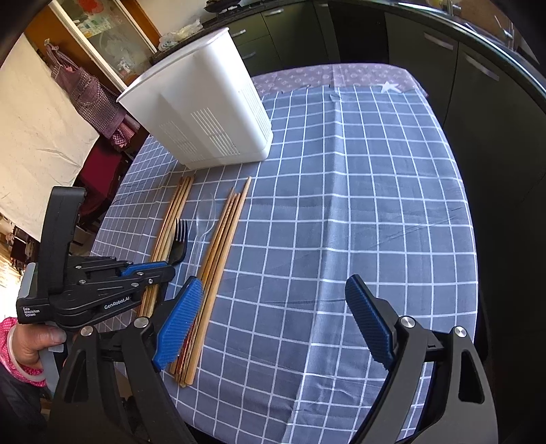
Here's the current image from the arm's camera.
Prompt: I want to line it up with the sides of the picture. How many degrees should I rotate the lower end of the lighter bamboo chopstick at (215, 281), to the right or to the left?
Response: Turn it right by 17 degrees

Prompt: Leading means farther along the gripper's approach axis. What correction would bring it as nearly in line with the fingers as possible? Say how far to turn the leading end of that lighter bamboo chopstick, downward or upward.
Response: Turn it down by 56 degrees

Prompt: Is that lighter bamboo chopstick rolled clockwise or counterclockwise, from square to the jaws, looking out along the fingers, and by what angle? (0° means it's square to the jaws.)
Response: CW by 18 degrees

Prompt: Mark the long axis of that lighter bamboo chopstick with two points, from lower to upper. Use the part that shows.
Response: (188, 384) and (250, 177)

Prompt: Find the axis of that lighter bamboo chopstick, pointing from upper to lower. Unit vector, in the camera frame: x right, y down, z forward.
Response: [-0.25, 0.91, -0.34]

